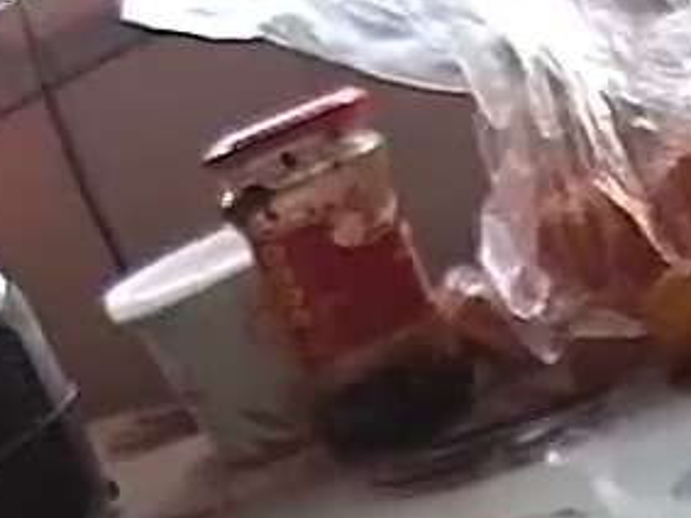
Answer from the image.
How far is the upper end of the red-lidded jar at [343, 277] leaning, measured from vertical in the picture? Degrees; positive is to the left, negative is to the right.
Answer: 23
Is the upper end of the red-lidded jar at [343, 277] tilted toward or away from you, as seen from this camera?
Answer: Toward
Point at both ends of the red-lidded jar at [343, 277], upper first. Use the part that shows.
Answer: [274, 113] and [413, 442]
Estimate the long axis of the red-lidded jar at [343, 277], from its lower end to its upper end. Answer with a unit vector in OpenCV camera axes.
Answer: [-0.39, -0.91, -0.17]
